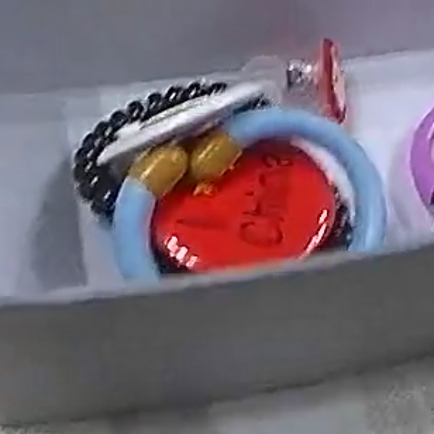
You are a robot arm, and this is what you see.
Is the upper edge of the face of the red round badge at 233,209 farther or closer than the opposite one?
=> farther
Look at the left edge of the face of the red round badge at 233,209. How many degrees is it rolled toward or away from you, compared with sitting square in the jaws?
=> toward by 4 degrees
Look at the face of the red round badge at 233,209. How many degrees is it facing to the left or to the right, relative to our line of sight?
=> right by 6 degrees
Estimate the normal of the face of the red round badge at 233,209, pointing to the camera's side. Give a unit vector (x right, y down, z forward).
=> x=0.07, y=-0.52, z=-0.85
